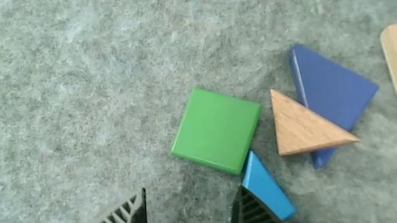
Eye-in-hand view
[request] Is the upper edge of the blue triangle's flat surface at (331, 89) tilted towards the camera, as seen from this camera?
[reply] No.
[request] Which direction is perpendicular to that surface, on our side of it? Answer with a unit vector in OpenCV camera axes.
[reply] [-0.03, -0.32, -0.95]
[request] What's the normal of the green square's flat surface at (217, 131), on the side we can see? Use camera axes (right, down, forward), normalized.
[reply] [-0.04, -0.32, -0.95]
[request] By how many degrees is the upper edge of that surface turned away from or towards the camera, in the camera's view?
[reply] Away by 15°.
